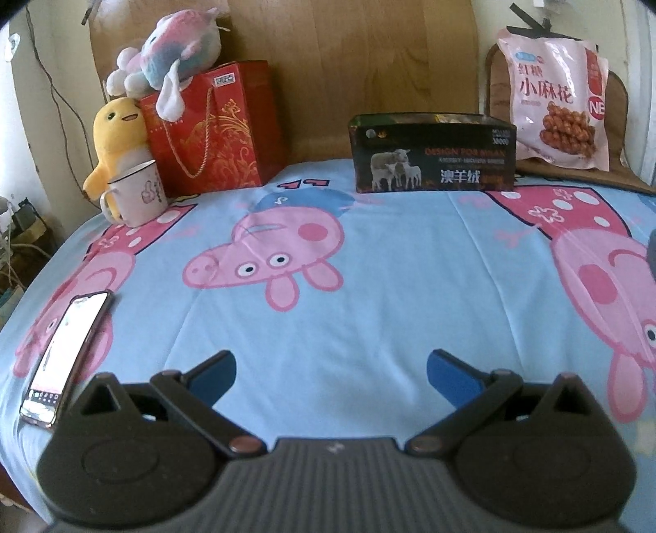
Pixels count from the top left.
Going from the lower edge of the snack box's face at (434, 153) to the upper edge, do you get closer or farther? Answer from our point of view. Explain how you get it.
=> Normal (right, down, forward): (-0.14, 0.55, -0.82)
Result: Closer
